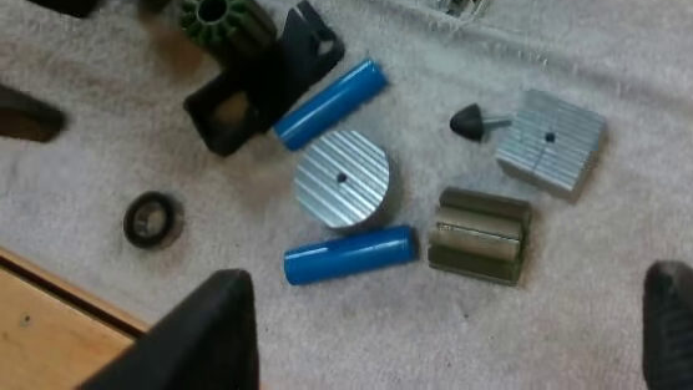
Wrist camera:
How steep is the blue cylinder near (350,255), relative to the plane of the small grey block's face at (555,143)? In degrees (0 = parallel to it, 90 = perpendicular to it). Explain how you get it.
Ends: left (284,271); right (415,240)
Axis, right to left (right, down, forward): [-0.94, 0.23, 0.26]
Other normal: [-0.28, -0.22, -0.93]
Result: 2 degrees
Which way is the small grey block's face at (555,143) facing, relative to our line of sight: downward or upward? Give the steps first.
Normal (right, down, forward): [-0.28, -0.22, -0.93]
Result: upward
